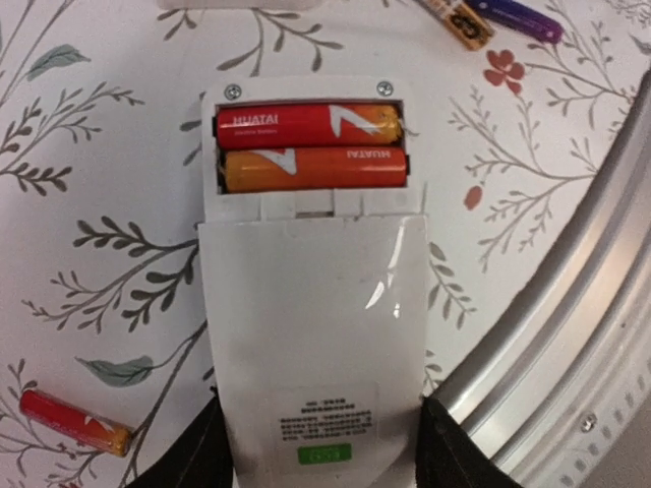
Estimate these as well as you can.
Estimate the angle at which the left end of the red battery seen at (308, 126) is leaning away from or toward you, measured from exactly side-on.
toward me by 4 degrees

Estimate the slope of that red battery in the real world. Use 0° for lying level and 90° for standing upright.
2 degrees

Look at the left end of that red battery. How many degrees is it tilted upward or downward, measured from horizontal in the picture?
downward by 2 degrees

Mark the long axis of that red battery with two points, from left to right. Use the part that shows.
(215, 132) and (401, 125)

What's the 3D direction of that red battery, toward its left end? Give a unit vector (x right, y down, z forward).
x=-0.99, y=0.06, z=-0.10

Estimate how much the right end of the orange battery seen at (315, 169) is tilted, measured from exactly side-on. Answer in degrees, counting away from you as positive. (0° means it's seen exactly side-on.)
5

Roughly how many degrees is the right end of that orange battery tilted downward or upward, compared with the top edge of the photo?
upward by 2 degrees

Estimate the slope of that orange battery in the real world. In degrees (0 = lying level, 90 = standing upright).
2 degrees

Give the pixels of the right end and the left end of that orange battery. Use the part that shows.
(407, 167) and (223, 174)

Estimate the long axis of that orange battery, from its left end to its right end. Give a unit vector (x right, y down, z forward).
x=0.99, y=-0.05, z=0.09

